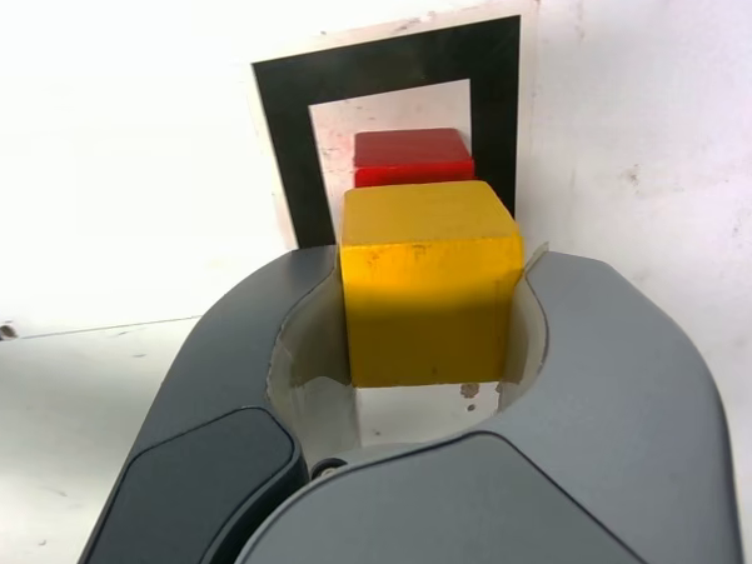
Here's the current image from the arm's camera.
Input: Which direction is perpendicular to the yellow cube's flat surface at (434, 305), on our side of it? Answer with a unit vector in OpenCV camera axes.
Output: x=-0.01, y=0.36, z=-0.93
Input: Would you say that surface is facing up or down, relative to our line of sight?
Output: Down.
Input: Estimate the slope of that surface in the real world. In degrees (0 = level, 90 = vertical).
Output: 12 deg.
